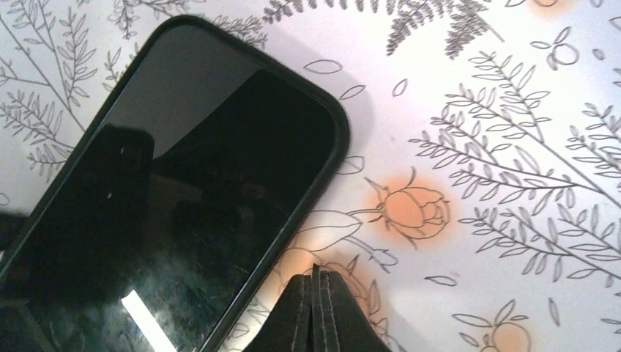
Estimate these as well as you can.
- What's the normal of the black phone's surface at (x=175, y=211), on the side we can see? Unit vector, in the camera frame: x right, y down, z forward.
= [-0.15, -0.10, -0.98]
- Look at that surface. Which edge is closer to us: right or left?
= Right
